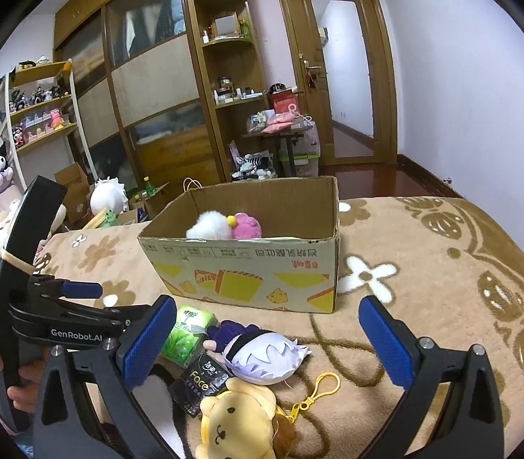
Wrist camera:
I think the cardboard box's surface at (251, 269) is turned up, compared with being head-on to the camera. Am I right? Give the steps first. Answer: Normal (right, down, forward): [-0.25, 0.59, -0.76]
Result: nope
